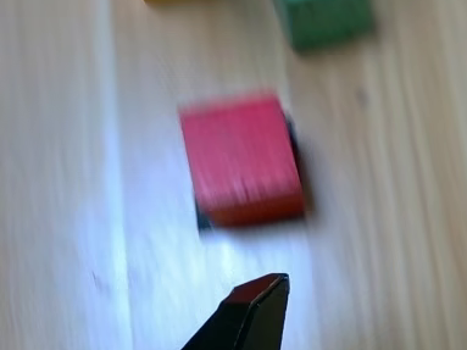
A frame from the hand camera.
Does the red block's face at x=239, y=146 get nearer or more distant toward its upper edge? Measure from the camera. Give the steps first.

Normal (right, down, forward): [-0.19, -0.36, -0.91]
Result: More distant

